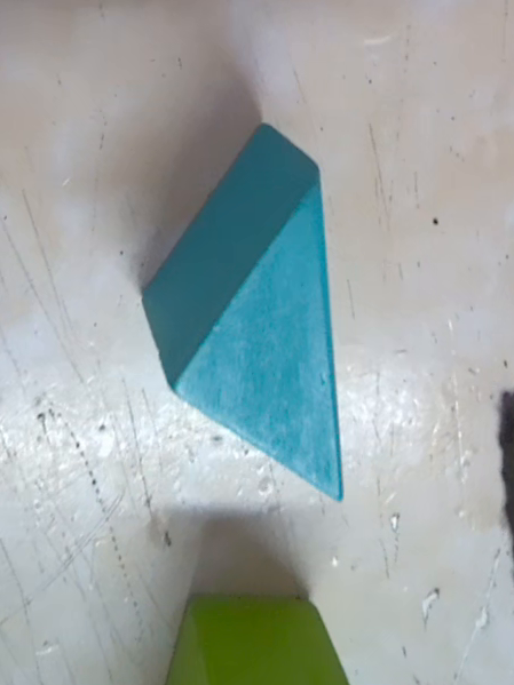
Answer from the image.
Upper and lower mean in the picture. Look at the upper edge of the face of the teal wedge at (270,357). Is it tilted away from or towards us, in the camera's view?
Towards us.
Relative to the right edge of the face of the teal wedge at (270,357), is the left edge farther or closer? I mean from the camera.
Closer.
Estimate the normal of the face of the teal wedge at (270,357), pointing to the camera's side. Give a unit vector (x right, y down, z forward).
[0.29, 0.46, -0.84]
